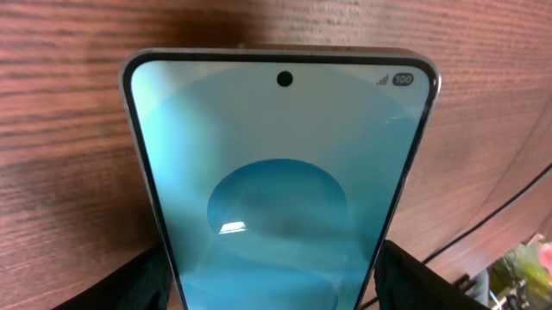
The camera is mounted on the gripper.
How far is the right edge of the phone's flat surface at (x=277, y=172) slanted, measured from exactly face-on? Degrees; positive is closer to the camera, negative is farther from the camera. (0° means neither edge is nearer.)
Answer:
-7
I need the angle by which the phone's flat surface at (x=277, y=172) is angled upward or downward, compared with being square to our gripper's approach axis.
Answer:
6 degrees downward
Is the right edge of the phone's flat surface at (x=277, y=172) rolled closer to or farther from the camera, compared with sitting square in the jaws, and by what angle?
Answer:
6 degrees farther from the camera
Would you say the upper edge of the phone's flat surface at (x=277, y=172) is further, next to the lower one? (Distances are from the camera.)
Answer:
No
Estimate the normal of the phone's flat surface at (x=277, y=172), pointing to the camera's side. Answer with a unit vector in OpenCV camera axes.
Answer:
(0.09, 0.52, -0.85)
